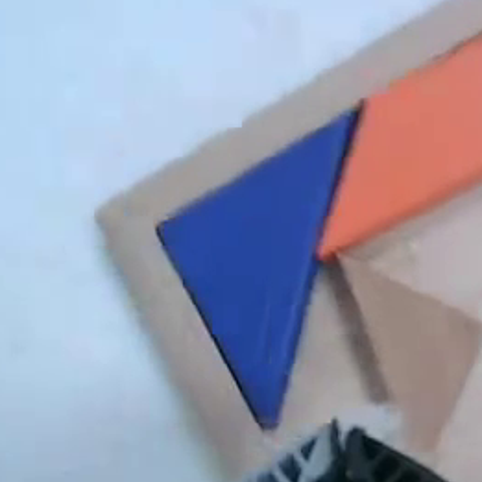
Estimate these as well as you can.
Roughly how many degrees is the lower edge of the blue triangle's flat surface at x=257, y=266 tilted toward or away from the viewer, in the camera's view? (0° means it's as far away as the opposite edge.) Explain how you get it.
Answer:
Normal (right, down, forward): x=-0.24, y=-0.11, z=-0.96
Result: 4° toward
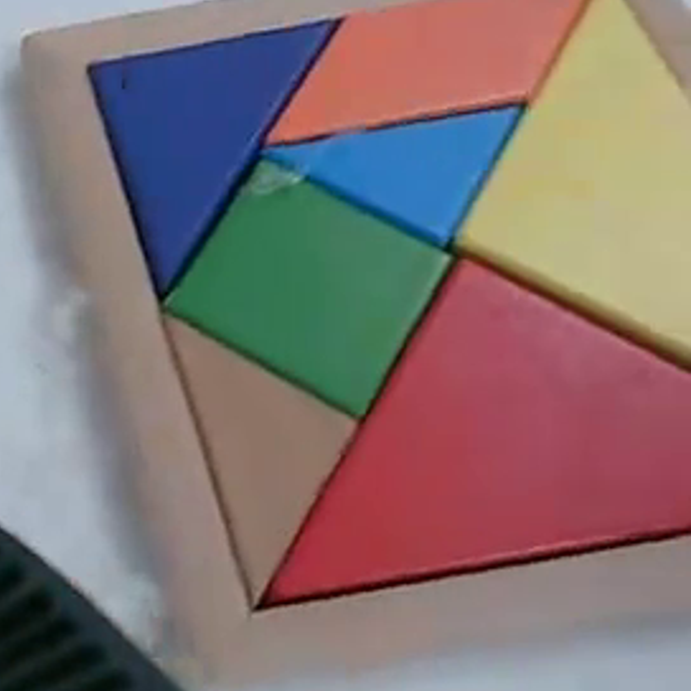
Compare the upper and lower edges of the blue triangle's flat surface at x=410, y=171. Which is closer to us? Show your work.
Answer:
Normal (right, down, forward): x=0.22, y=-0.42, z=-0.88
Result: Lower
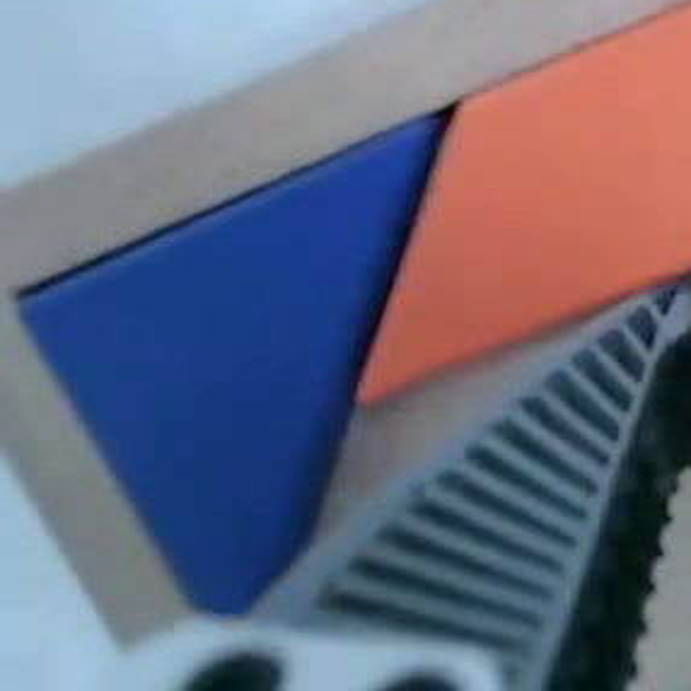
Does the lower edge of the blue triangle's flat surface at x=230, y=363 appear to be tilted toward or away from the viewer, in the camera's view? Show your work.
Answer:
Normal (right, down, forward): x=-0.35, y=0.37, z=-0.86
Result: Away
